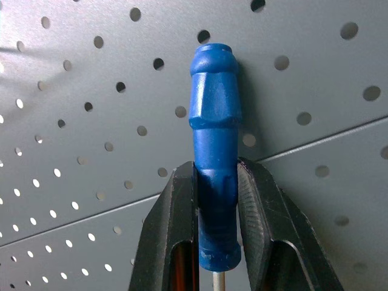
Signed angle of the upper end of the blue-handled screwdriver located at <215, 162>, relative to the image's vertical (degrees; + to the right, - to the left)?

-2

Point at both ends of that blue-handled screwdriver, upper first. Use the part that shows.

<211, 43> and <219, 289>

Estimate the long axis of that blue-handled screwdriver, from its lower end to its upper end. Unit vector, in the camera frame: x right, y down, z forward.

x=-0.04, y=-1.00, z=-0.04

